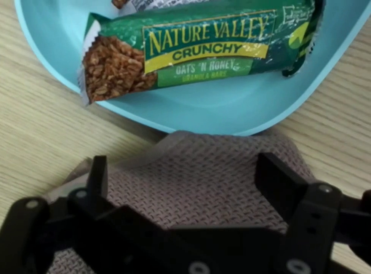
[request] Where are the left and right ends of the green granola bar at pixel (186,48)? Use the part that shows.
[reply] (75,64) and (322,29)
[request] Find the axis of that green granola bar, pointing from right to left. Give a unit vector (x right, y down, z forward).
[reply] (-0.97, 0.14, -0.18)
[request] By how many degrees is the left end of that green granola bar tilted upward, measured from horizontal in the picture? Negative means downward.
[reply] -8
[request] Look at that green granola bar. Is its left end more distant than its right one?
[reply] No
